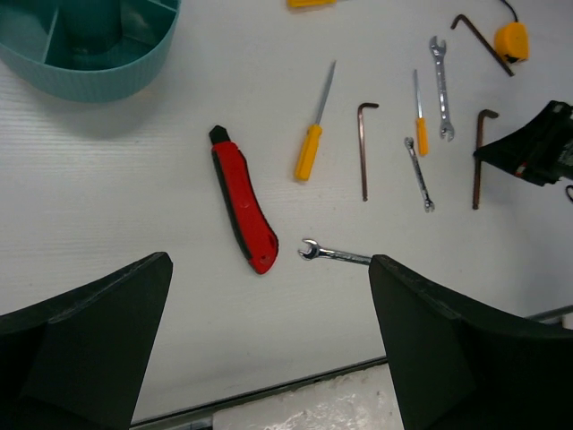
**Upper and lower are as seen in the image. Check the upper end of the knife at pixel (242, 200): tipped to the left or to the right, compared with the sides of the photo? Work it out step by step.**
Ends: upper (215, 125); lower (267, 272)
Result: Left

